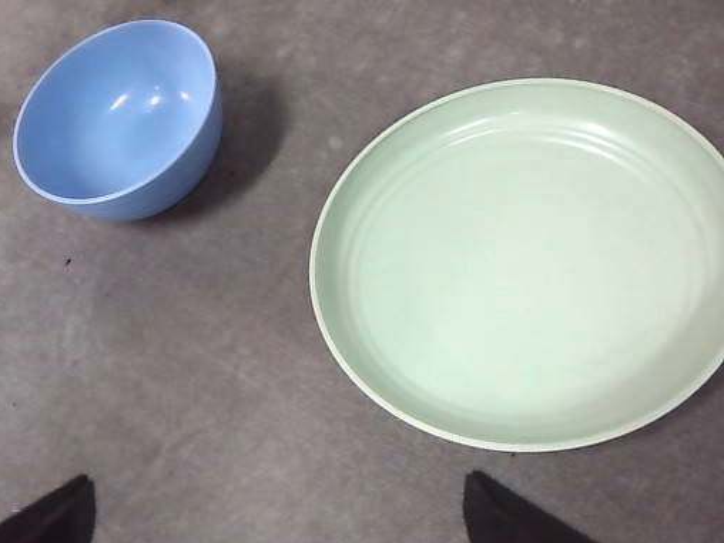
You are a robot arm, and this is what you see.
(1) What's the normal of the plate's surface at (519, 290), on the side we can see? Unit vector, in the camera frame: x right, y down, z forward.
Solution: x=-0.21, y=-0.44, z=-0.88
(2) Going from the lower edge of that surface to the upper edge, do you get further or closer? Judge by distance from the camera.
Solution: Further
